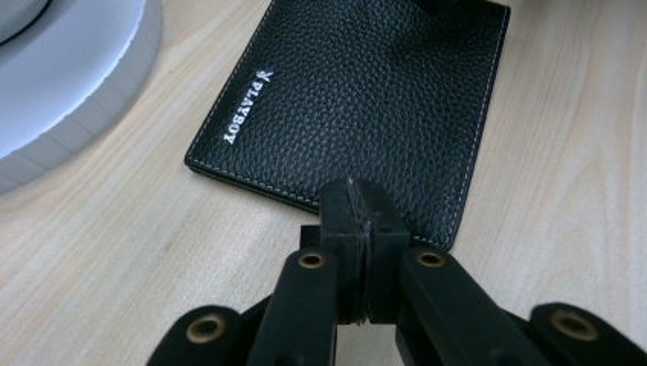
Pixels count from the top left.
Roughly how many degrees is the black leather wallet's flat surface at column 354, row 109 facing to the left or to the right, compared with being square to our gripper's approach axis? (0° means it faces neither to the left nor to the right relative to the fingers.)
0°
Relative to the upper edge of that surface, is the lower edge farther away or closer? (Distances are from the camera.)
closer
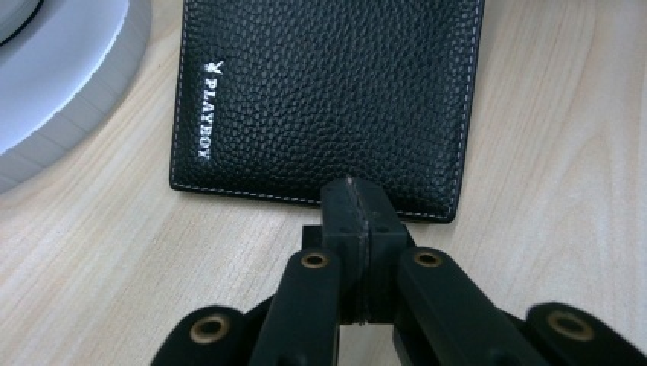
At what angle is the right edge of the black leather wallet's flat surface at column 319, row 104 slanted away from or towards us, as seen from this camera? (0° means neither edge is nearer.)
towards us by 5°
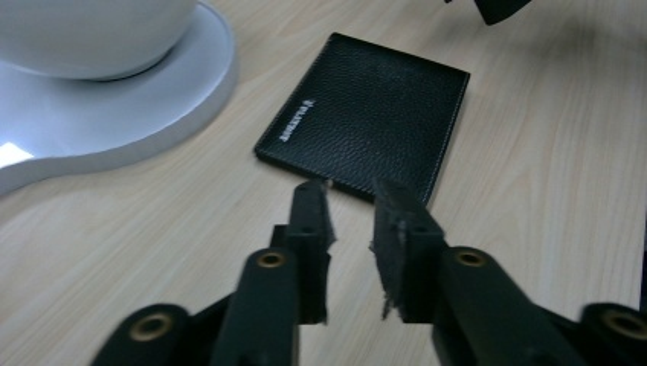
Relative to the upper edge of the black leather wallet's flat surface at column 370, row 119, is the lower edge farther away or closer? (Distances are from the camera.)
closer
